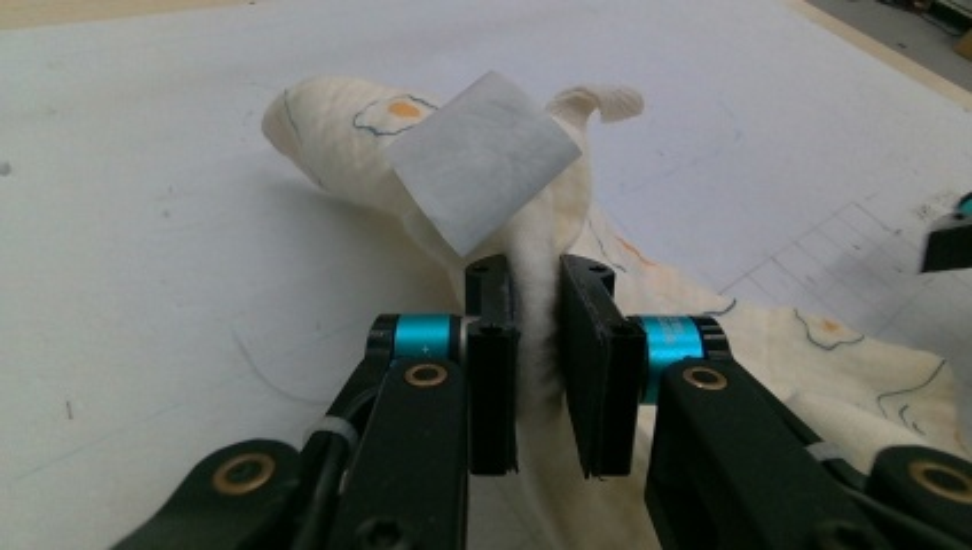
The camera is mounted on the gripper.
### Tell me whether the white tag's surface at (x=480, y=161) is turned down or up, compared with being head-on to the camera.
up

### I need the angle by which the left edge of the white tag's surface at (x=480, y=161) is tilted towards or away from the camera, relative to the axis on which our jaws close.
away by 12 degrees

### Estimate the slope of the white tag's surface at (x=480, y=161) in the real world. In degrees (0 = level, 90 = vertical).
36 degrees

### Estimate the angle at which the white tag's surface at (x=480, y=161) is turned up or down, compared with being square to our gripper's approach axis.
up by 26 degrees

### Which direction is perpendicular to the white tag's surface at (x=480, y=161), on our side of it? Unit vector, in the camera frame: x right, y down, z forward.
[-0.20, -0.15, -0.97]

